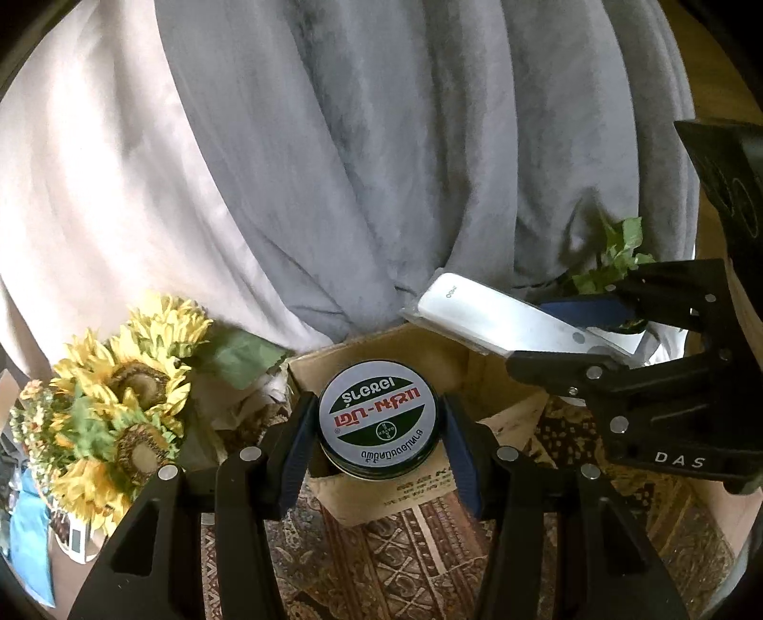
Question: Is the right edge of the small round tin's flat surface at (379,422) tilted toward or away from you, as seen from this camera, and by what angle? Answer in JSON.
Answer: {"direction": "away", "degrees": 1}

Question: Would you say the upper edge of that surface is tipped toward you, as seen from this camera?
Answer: nope

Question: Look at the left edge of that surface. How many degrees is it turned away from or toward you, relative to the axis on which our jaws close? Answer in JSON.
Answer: {"direction": "none", "degrees": 0}

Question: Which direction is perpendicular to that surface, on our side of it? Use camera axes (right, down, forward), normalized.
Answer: x=0.02, y=-0.67, z=-0.74

